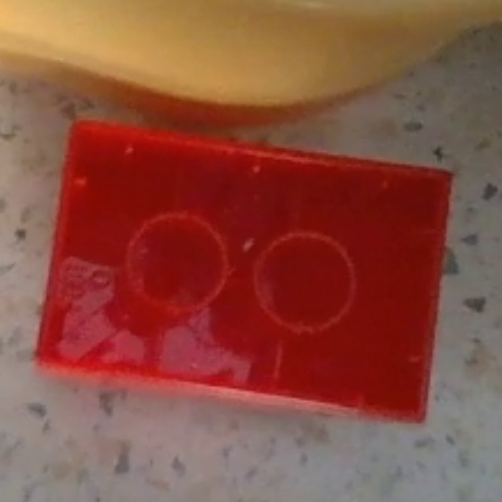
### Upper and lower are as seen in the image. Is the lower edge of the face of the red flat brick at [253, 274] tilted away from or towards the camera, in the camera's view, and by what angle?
10° towards the camera

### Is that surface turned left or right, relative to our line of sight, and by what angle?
12° right

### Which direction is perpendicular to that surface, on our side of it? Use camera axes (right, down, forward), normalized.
x=0.20, y=-0.19, z=-0.96

